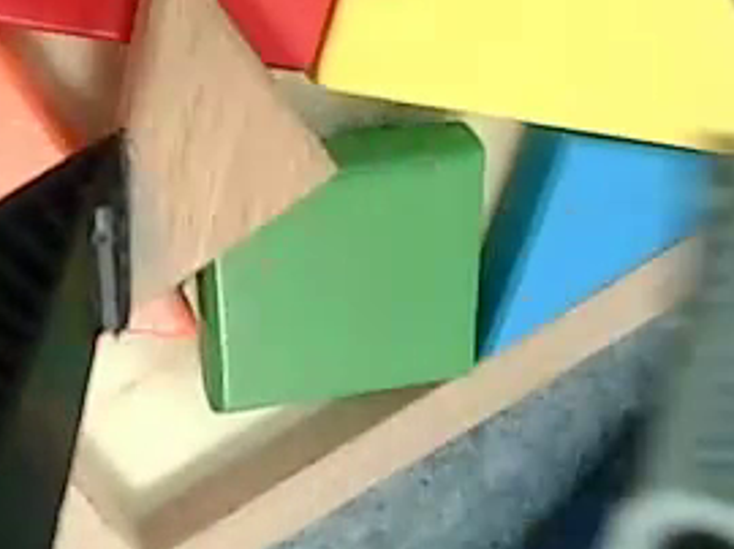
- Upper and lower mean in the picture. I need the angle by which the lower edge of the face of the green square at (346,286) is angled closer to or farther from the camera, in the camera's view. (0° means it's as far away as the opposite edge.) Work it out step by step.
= Normal (right, down, forward): (0.40, 0.51, -0.76)
Result: farther by 34°
